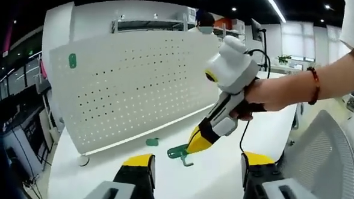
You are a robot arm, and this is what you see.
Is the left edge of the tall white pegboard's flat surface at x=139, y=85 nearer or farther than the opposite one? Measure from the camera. nearer
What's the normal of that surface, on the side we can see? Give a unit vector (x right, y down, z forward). (0.55, 0.22, -0.81)
